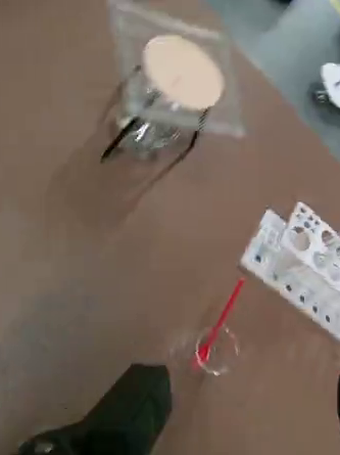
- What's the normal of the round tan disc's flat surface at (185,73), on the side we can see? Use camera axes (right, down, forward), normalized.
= x=0.37, y=-0.33, z=-0.87
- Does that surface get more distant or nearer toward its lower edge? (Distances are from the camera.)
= nearer
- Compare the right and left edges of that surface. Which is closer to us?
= left
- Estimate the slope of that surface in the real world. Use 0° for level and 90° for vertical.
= 2 degrees
